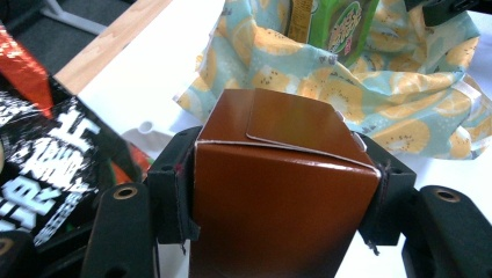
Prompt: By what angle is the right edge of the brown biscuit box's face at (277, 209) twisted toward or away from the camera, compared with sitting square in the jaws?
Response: 3 degrees toward the camera

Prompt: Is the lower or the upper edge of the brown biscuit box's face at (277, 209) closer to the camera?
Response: The upper edge

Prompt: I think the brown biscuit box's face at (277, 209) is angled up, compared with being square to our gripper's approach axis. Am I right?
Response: No

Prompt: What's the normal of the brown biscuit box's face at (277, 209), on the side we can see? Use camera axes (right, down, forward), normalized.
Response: x=-0.05, y=0.43, z=-0.90

